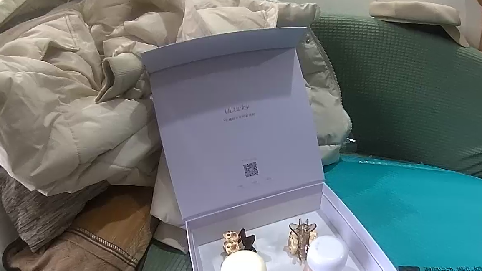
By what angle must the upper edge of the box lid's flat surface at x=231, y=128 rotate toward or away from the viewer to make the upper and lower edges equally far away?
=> Turn it 8° toward the viewer
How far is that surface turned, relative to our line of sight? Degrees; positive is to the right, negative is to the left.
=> 7
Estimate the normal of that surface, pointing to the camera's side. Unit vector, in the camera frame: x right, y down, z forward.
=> [0.15, -0.11, -0.98]
